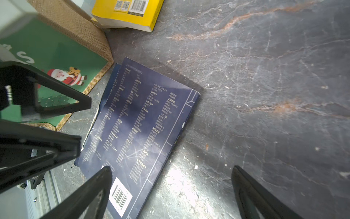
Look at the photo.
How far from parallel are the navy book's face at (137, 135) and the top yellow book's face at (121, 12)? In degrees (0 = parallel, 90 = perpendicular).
10°.
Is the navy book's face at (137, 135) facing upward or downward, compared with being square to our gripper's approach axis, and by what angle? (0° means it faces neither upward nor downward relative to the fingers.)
34° upward.
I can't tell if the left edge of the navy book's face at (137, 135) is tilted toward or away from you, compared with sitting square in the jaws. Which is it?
Away from me.
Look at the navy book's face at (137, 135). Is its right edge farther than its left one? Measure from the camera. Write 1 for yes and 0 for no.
0
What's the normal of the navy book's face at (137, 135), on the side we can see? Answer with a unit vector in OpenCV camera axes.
(-0.39, -0.10, -0.92)
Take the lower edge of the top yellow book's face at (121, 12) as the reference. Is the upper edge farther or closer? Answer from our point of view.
Farther.
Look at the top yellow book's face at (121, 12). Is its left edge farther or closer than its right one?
Farther.
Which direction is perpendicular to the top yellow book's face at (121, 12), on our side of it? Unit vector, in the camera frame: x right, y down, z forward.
(-0.23, -0.10, -0.97)
